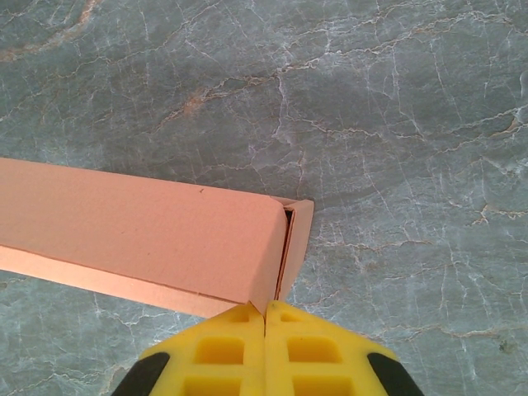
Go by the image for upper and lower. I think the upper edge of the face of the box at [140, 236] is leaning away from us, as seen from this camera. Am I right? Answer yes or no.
Yes
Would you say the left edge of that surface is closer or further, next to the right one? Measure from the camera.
Further
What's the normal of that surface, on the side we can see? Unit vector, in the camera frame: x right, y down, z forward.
(-0.07, -0.64, -0.76)
